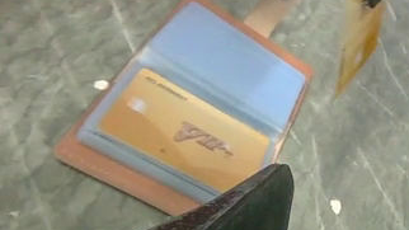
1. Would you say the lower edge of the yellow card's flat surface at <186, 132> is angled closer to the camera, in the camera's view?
yes
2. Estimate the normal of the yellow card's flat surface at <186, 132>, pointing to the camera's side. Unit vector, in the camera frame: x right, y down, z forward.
[0.38, -0.56, -0.74]
